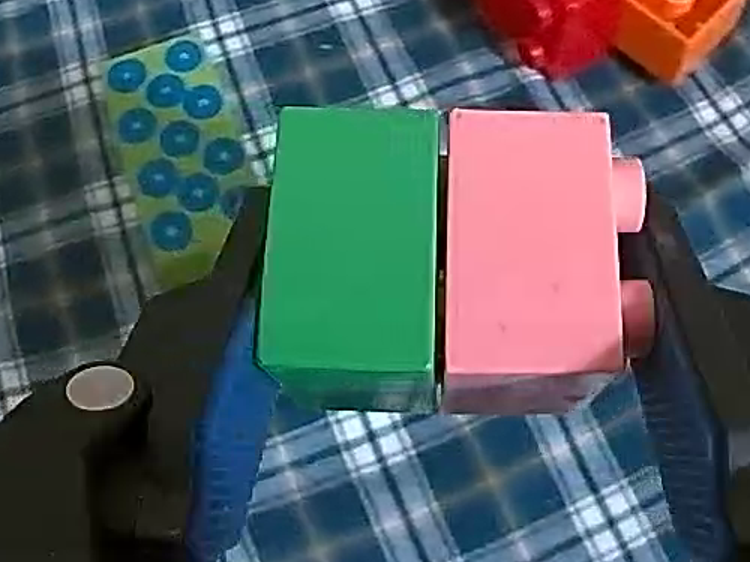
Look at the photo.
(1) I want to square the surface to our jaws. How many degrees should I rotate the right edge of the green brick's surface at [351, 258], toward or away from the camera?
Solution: Turn it 1 degree away from the camera.
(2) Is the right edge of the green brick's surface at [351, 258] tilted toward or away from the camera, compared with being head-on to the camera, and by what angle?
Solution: 6 degrees toward the camera.
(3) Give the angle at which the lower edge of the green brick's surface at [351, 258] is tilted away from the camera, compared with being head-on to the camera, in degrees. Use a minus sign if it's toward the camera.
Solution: -18
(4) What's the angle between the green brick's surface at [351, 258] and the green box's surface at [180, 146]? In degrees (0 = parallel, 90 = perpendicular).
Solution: 6 degrees.
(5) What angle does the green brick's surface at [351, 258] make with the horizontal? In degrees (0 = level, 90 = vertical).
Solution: 7 degrees.
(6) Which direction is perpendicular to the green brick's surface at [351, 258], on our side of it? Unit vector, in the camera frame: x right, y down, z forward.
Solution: x=-0.08, y=-0.29, z=-0.95
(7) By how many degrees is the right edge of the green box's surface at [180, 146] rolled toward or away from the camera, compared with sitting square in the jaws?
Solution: 1 degree away from the camera.
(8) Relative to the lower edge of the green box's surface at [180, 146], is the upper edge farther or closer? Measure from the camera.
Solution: Farther.
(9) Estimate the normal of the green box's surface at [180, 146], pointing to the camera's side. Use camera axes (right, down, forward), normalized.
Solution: x=-0.05, y=-0.39, z=-0.92
